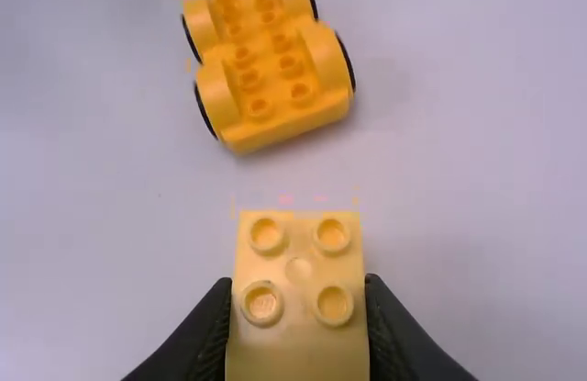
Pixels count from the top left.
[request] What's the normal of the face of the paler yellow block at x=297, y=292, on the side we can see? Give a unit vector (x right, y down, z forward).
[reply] [-0.06, -0.39, -0.92]
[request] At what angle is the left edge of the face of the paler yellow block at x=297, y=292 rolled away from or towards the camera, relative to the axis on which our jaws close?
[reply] 3° away from the camera
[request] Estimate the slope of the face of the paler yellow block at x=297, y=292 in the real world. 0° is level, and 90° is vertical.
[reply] 8°
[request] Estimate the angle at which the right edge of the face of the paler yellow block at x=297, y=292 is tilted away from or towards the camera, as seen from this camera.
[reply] 3° towards the camera
